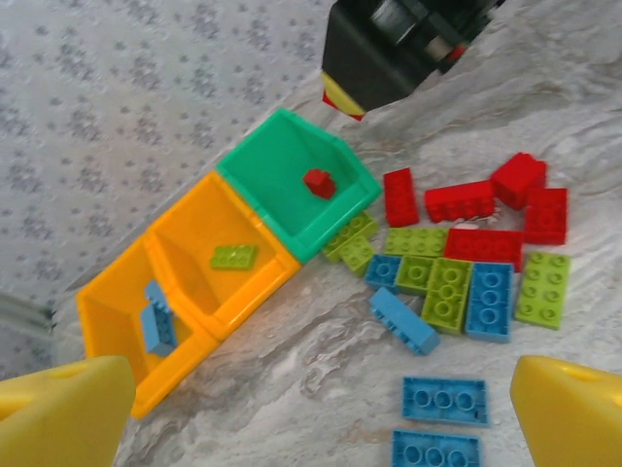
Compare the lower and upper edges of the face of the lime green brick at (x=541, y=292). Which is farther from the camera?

The upper edge

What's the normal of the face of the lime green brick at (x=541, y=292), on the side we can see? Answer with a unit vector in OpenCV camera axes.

(-0.41, -0.50, -0.76)

